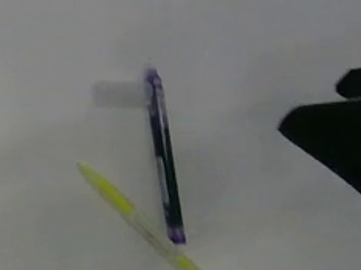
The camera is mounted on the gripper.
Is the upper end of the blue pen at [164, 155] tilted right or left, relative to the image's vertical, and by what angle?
left by 9 degrees

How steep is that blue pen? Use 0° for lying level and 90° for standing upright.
1 degree

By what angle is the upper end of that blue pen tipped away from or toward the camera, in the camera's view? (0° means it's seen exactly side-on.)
away by 1 degree

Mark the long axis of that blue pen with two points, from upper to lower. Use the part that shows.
[150, 67] and [177, 243]

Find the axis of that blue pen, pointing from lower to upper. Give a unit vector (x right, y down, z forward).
x=-0.16, y=-0.99, z=0.04

